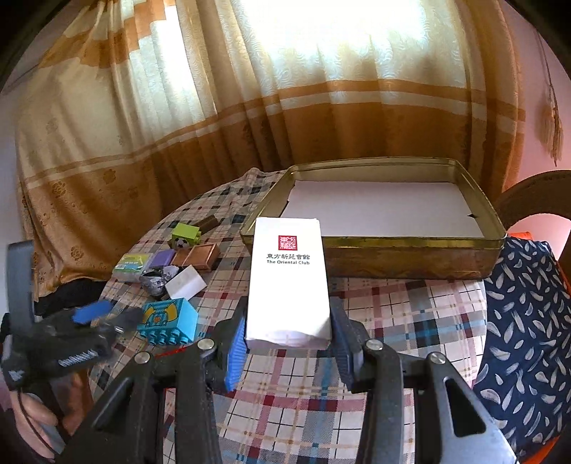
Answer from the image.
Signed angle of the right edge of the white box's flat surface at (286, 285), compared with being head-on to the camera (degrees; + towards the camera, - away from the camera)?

-1

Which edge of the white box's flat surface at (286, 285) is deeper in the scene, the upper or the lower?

The upper edge

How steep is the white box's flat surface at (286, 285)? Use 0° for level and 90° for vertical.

25°

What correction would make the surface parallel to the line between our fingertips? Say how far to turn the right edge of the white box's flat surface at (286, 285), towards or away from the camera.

Turn it towards the camera by 1°

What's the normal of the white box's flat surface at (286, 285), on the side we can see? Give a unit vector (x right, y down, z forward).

[0.01, -0.60, -0.80]

